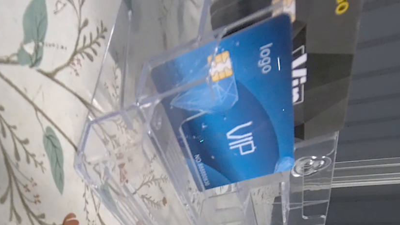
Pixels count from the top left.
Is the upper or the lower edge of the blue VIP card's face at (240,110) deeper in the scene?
the lower edge
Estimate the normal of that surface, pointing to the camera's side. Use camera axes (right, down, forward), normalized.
[0.07, 0.68, -0.73]
